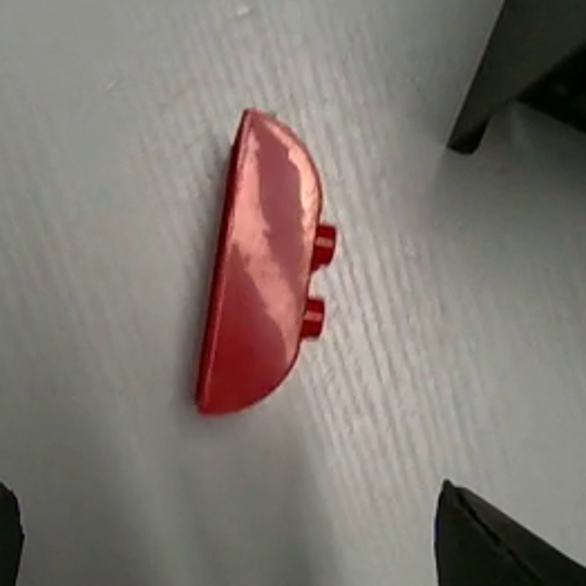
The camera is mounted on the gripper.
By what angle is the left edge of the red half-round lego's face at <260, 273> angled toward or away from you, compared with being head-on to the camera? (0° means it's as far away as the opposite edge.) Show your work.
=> Normal (right, down, forward): [0.12, -0.04, -0.99]
Result: 5° toward me.
